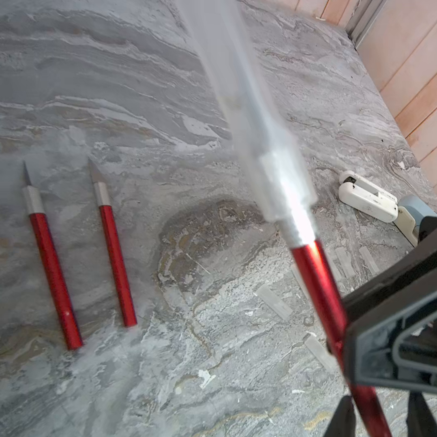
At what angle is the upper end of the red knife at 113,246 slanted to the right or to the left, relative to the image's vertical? 13° left
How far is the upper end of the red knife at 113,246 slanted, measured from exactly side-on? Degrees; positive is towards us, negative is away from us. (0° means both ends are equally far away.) -23
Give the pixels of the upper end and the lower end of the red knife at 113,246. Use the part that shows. 94,160 and 131,326
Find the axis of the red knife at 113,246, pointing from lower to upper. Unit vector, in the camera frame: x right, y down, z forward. x=-0.22, y=-0.89, z=0.40
